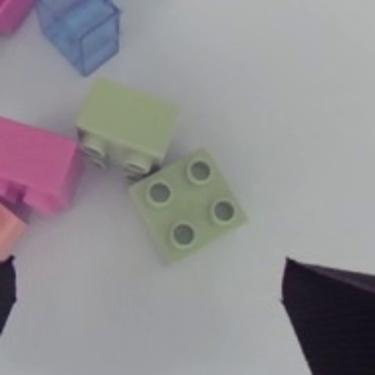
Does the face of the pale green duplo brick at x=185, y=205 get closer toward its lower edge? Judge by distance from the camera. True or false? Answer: True
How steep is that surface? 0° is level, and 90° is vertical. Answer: 1°
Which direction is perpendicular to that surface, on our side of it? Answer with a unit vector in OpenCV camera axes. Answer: x=0.14, y=-0.22, z=-0.96
